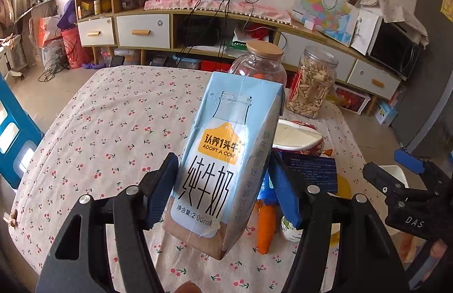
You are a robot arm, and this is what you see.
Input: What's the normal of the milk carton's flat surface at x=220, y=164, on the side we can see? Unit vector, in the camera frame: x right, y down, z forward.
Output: x=-0.23, y=-0.17, z=-0.96
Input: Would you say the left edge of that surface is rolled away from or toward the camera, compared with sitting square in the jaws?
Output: away
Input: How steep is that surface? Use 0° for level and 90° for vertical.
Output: 33°
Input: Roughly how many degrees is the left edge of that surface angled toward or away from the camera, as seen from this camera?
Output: away by 15°
